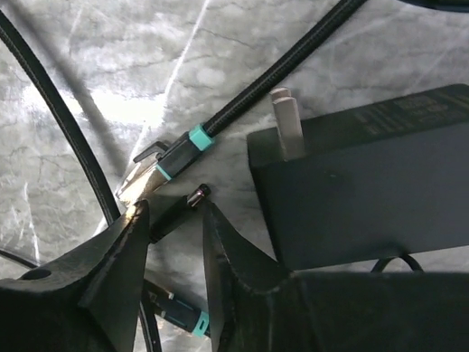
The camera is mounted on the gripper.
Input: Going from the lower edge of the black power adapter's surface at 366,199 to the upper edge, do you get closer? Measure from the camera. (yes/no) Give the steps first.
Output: Normal (right, down, forward): (0.01, 0.43, -0.90)
Result: yes
